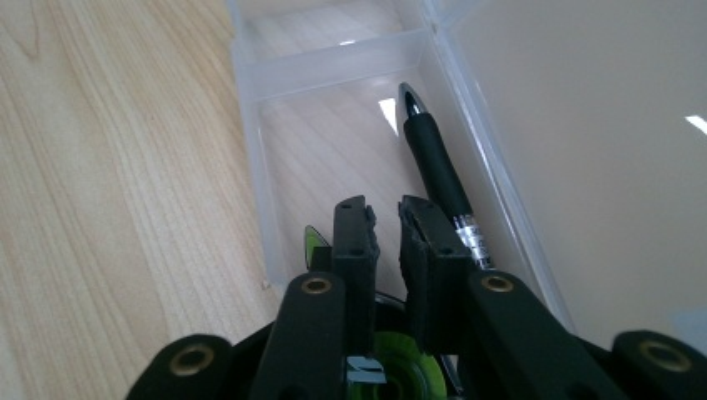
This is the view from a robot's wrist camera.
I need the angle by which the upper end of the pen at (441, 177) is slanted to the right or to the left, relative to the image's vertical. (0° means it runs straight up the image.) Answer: 26° to the left
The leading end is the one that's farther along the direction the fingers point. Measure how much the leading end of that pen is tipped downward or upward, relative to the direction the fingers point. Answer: 49° upward
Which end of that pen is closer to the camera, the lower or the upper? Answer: The lower end
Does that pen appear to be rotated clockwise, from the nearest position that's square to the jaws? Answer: No
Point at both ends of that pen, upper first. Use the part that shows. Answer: (397, 86) and (486, 270)
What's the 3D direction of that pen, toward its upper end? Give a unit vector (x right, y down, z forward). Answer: [-0.32, -0.87, 0.37]
